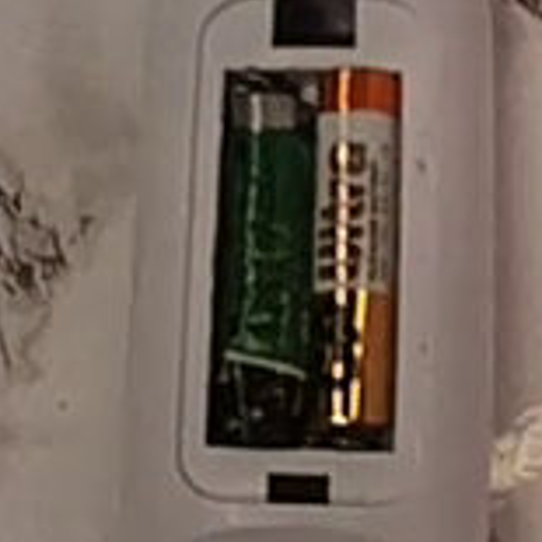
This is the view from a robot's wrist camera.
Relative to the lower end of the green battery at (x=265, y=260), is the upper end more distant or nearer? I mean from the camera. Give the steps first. Ends: upper (x=274, y=75); lower (x=256, y=445)
Axis, lower to upper (right, down, forward): (0.05, -0.98, 0.17)
Result: More distant.
